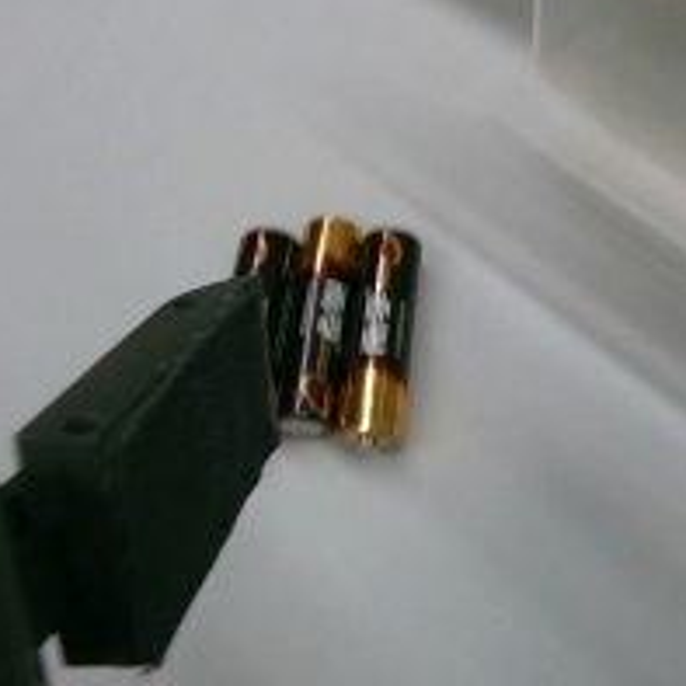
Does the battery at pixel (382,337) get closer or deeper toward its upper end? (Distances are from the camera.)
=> deeper
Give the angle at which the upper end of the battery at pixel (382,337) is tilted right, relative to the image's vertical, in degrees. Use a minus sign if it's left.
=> 7
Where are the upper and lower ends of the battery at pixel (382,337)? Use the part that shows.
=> (395,229) and (369,448)
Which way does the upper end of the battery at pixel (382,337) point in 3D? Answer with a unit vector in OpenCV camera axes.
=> (0.12, -0.92, 0.37)
